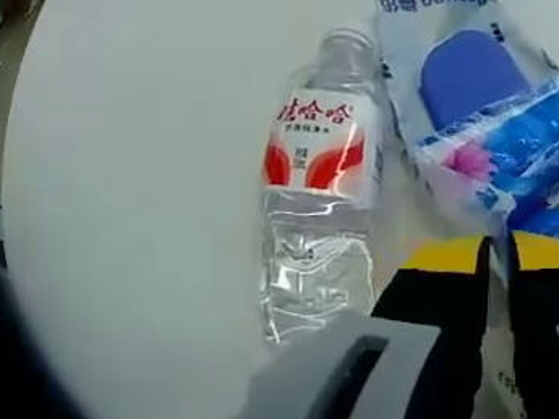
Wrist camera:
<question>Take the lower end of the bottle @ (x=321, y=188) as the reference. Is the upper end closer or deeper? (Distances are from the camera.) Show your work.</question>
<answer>Ends: upper (x=353, y=30); lower (x=315, y=347)
Axis, lower to upper (right, down, forward): (0.19, -0.95, 0.26)
Result: Deeper.</answer>
